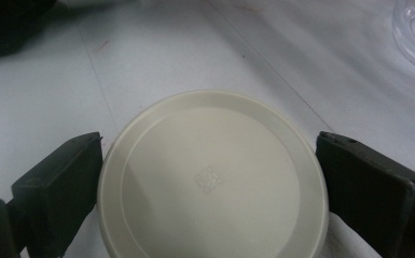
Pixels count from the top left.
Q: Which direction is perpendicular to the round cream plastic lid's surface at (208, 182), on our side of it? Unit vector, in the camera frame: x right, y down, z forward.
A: (0.03, -0.47, -0.88)
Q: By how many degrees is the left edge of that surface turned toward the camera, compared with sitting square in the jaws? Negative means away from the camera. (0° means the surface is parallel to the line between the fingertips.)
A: -4
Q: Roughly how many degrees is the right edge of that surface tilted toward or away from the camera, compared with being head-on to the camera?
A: 2° away
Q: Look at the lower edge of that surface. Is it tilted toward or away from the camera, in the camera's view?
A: toward
